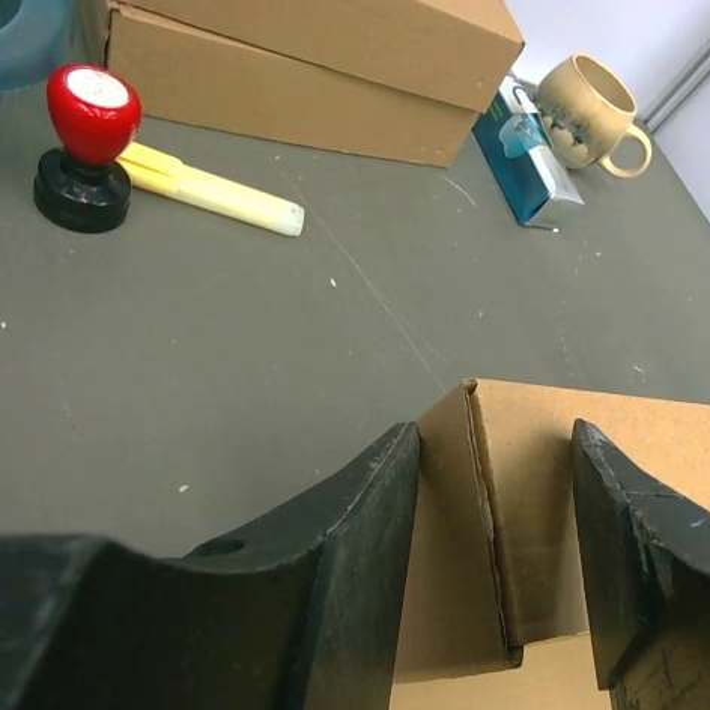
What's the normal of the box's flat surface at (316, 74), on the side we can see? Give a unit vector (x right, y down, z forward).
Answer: x=0.29, y=0.83, z=-0.47
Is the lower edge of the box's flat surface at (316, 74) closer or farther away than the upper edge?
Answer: Farther away
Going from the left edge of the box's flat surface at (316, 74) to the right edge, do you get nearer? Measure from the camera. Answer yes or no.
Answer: No
